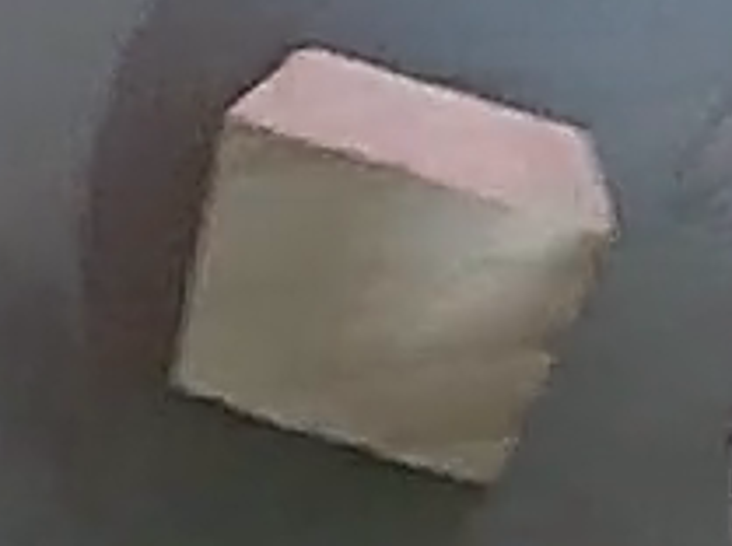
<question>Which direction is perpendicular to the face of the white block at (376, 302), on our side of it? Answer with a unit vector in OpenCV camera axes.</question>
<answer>[-0.22, 0.78, -0.59]</answer>
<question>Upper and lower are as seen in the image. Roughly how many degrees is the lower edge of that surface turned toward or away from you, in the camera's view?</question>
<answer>Away by 54°</answer>
